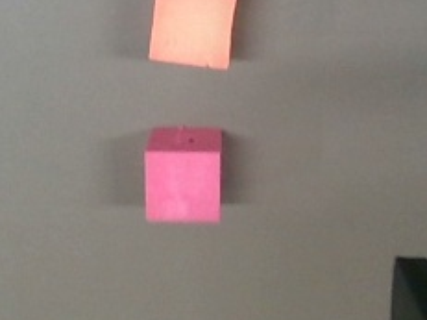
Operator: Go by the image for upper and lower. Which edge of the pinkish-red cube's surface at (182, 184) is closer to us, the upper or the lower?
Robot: upper
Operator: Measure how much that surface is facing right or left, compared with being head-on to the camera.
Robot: 4 degrees left
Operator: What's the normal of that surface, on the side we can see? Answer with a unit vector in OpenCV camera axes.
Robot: x=-0.03, y=0.34, z=-0.94
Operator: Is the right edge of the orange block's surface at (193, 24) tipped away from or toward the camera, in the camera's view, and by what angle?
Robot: 3 degrees toward
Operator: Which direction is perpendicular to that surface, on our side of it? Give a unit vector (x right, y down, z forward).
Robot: x=-0.03, y=0.30, z=-0.95
